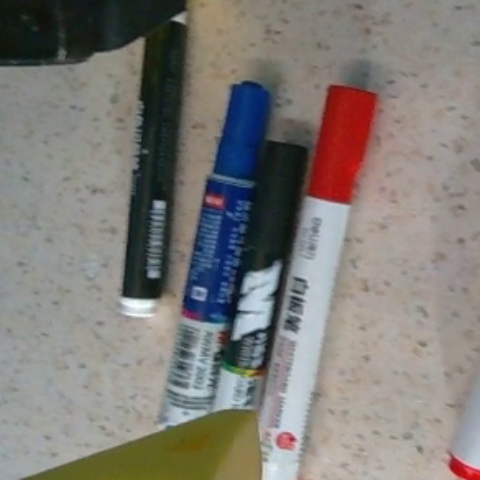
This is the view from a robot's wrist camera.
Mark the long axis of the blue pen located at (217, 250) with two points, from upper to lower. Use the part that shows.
(254, 82) and (179, 428)
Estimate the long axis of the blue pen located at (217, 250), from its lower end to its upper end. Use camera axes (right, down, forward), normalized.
[0.20, -0.97, -0.12]
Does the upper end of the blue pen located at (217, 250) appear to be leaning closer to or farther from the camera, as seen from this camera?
Closer.
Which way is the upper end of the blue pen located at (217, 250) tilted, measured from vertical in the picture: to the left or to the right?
Right.
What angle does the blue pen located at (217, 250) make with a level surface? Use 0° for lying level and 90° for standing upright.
2°.
